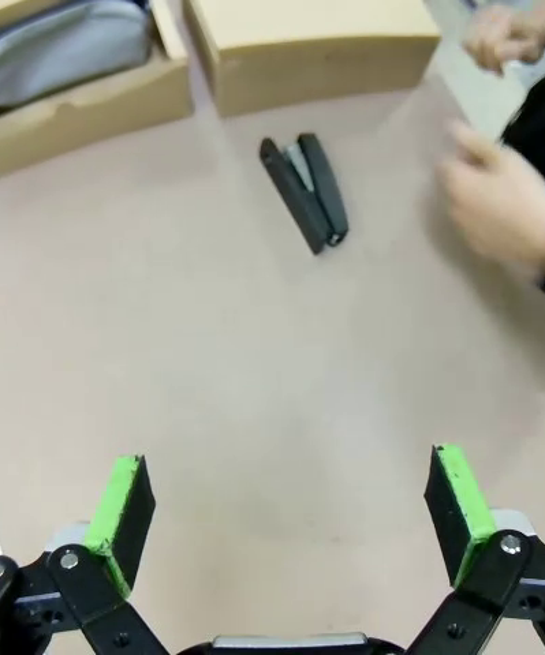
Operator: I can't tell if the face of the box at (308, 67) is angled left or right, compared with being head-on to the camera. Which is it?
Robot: Right
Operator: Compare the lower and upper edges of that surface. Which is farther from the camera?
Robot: Lower
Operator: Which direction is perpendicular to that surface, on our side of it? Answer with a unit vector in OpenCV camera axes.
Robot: (0.30, 0.92, -0.25)
